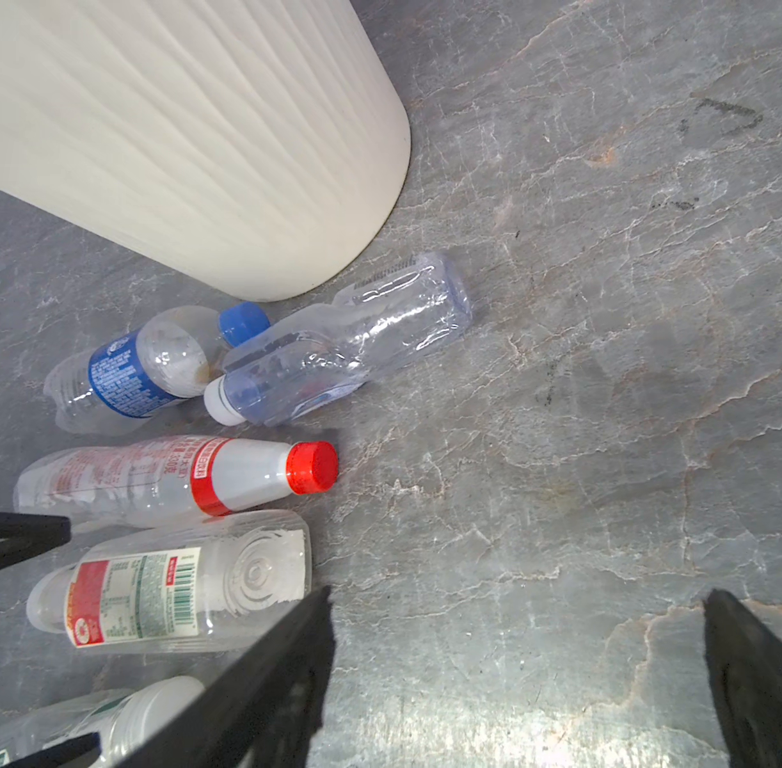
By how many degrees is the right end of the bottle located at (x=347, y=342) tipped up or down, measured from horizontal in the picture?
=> up by 26 degrees
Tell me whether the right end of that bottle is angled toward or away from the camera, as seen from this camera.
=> toward
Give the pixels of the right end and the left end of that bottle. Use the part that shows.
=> (x=463, y=285) and (x=207, y=410)
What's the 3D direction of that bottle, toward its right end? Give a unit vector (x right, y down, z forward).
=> x=0.84, y=-0.37, z=-0.40
